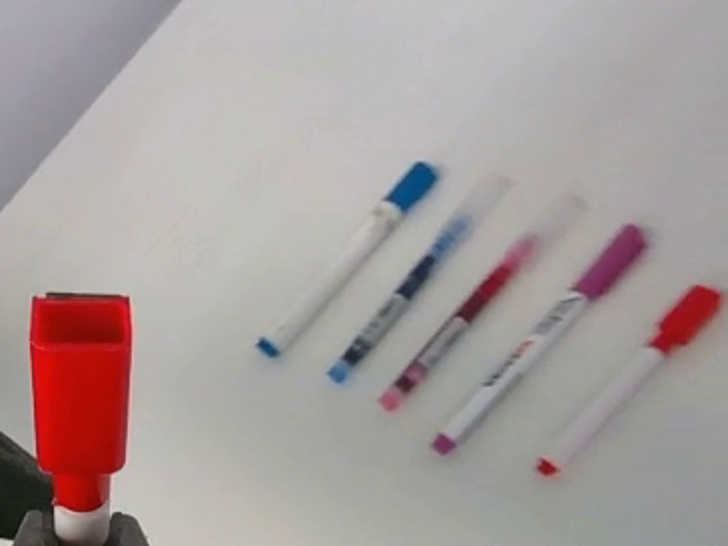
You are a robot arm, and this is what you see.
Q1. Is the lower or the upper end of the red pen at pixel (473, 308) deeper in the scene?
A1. upper

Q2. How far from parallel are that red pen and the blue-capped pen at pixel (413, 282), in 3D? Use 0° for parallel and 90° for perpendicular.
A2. 4 deg

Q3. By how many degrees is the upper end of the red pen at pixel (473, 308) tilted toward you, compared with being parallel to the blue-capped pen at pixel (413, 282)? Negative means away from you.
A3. 1

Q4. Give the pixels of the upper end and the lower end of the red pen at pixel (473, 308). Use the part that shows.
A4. (575, 196) and (383, 407)

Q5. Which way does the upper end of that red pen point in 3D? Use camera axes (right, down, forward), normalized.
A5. (0.62, -0.70, 0.35)

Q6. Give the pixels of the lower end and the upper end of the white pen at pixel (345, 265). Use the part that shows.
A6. (268, 356) and (430, 165)

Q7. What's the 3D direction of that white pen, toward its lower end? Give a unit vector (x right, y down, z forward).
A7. (-0.60, 0.74, -0.29)

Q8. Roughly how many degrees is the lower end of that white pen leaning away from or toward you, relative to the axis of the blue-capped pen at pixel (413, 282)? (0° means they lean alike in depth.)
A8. away by 5 deg

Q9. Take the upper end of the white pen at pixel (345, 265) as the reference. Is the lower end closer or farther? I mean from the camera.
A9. closer

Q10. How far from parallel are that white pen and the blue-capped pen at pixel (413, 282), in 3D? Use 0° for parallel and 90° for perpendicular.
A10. 5 deg

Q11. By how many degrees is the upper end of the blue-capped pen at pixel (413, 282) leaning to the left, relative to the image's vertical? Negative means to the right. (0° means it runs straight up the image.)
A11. -39

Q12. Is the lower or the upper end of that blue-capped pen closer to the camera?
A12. lower

